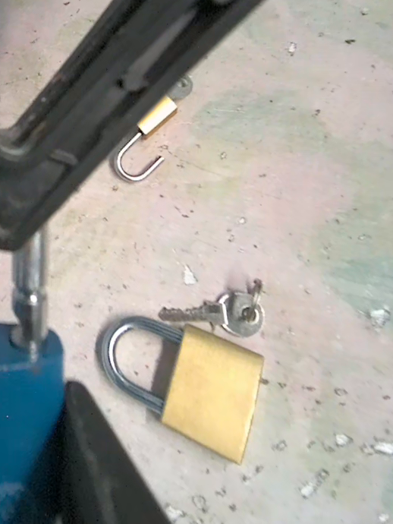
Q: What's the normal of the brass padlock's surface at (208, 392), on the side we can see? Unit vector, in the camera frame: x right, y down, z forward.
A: (0.11, -0.20, -0.97)
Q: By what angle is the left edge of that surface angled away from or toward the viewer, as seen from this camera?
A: 7° toward the viewer
